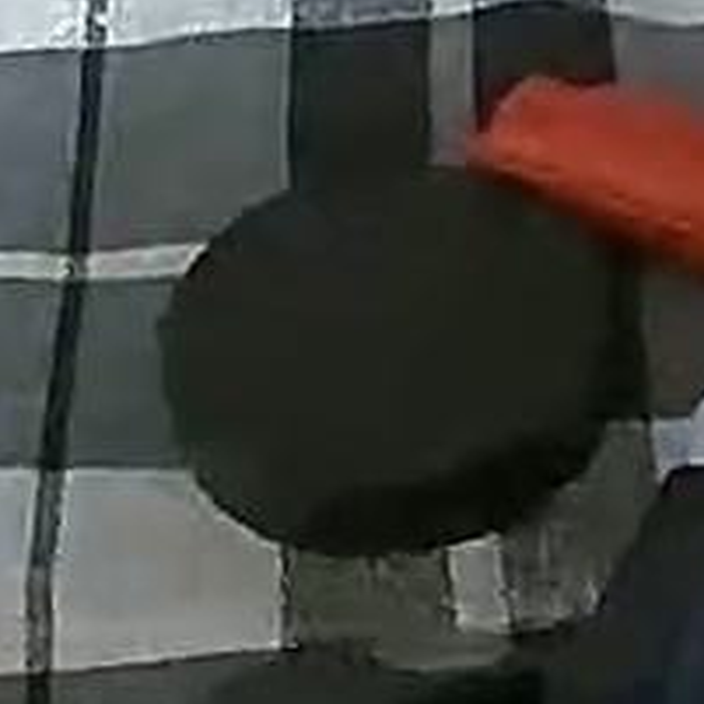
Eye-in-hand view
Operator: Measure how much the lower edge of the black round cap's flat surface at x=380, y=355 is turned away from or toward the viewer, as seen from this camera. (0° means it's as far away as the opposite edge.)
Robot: 44 degrees toward
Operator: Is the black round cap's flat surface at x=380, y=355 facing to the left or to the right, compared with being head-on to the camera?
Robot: left
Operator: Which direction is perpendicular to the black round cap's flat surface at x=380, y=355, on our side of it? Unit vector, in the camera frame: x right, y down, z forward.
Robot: [-0.17, -0.68, -0.71]
